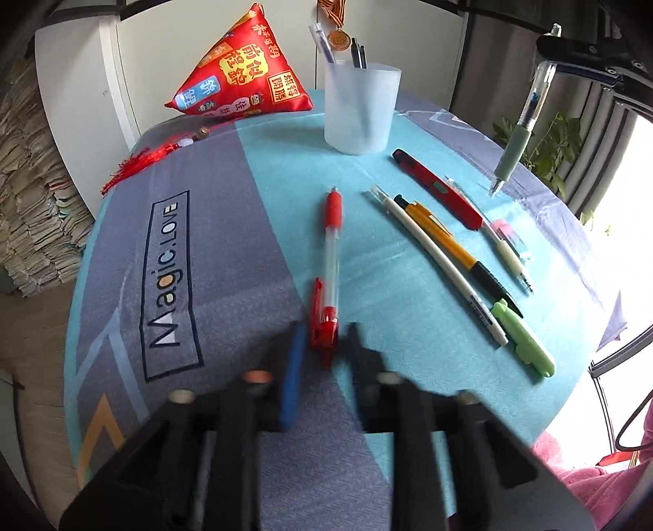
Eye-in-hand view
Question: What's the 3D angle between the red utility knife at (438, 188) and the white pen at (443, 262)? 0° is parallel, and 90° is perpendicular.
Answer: 1°

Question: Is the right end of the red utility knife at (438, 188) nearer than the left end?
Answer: Yes

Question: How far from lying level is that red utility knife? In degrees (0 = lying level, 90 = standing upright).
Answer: 0°

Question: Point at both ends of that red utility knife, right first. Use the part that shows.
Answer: (480, 228) and (393, 151)

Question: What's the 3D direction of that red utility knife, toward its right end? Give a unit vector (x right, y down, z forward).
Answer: (0.44, 0.73, -0.52)

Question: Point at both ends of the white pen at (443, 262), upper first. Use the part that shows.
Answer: (372, 186) and (505, 345)

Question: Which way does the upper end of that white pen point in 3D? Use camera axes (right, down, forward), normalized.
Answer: (-0.46, -0.73, 0.51)

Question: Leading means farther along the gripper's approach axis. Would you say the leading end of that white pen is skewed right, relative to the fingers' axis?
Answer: No

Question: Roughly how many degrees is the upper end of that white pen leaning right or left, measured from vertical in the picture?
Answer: Left by 40°

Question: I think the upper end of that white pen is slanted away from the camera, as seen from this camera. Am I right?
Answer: Yes

